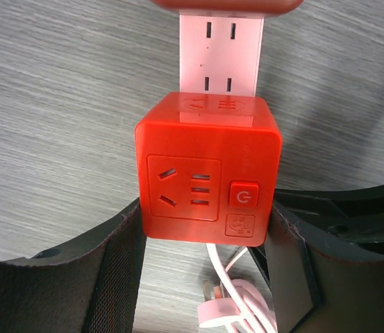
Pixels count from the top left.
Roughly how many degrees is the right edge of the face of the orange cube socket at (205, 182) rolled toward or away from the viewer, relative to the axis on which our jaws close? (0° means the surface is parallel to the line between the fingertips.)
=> 3° toward
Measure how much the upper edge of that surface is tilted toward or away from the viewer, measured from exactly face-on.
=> 27° toward
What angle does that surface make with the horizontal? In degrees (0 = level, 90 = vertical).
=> 2°
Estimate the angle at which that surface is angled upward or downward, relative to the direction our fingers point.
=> 27° up
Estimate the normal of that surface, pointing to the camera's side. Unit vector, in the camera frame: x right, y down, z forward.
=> [-0.12, 0.39, -0.91]
